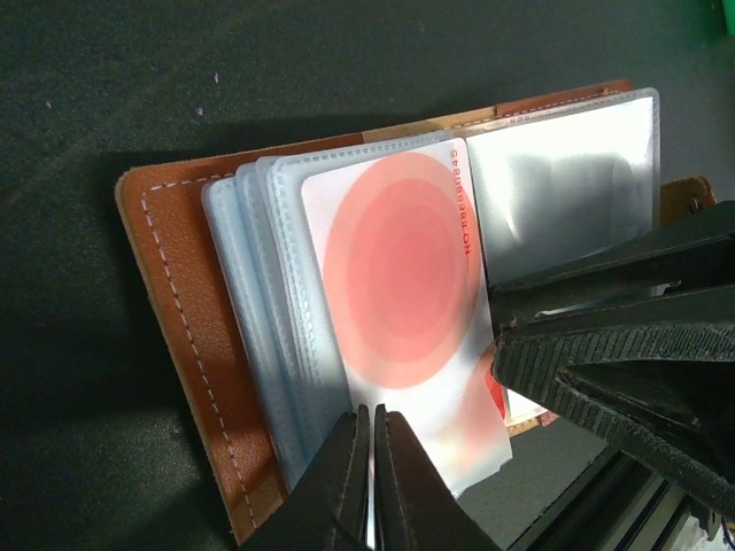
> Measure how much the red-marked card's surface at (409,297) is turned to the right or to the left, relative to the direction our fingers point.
43 degrees right
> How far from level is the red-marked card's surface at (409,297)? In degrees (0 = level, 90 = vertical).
3 degrees
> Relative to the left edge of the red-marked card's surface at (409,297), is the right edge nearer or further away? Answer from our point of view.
Further away
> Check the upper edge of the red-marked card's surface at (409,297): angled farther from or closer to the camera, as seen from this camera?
Closer
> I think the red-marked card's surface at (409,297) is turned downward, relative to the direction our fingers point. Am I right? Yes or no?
No
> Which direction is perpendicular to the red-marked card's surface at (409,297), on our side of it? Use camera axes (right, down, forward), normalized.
(0.64, 0.08, -0.76)
